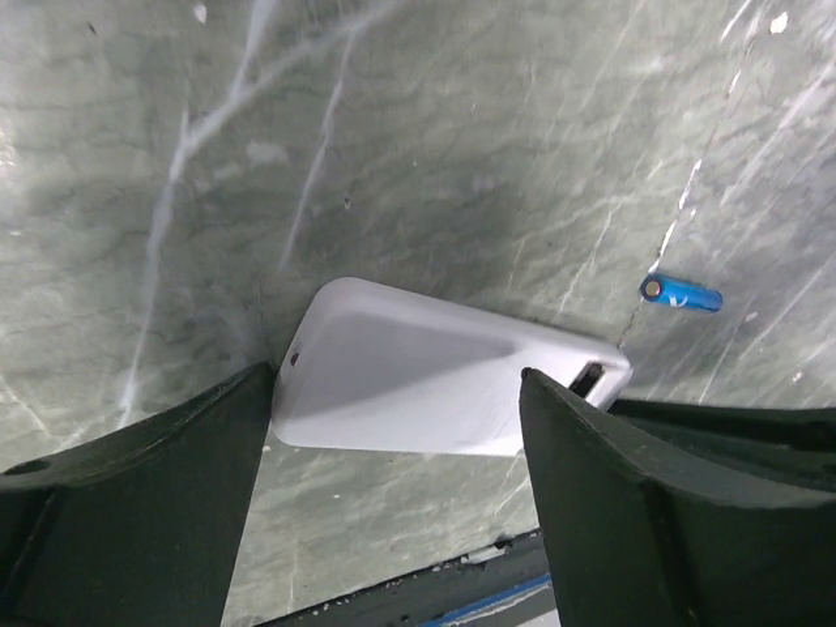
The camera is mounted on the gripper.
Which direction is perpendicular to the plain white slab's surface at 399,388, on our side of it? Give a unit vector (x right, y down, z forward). (0.35, 0.56, -0.75)
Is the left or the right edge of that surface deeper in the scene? The right edge
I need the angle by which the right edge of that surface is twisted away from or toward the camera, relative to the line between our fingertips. Away from the camera by 21°
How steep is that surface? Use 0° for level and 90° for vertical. 3°
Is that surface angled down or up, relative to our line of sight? Down
